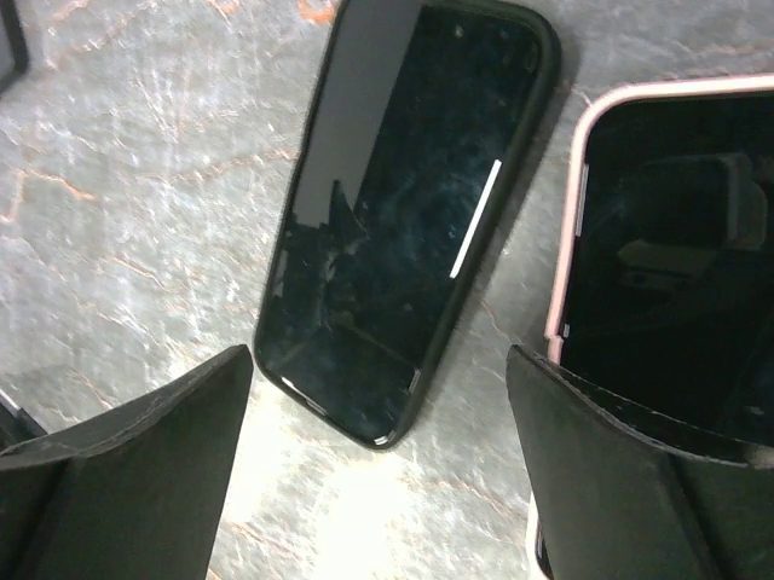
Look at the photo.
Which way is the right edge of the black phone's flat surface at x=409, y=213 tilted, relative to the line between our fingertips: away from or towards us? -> towards
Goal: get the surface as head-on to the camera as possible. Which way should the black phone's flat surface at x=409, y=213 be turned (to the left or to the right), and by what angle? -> turn it right by 26°
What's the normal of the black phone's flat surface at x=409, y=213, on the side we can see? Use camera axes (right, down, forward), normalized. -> (-0.48, 0.16, -0.86)
